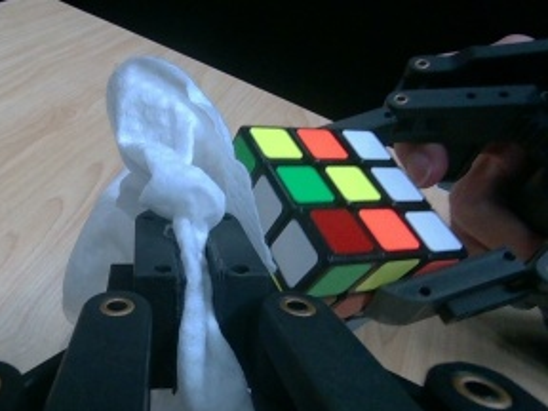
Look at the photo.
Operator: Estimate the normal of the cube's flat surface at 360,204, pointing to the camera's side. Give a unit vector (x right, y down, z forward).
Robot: [0.42, -0.66, -0.62]
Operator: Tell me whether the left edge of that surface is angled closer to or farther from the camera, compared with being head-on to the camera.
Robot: closer to the camera
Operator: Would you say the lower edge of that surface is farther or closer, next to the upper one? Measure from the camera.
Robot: closer
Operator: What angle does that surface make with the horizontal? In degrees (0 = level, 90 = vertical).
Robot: 4 degrees
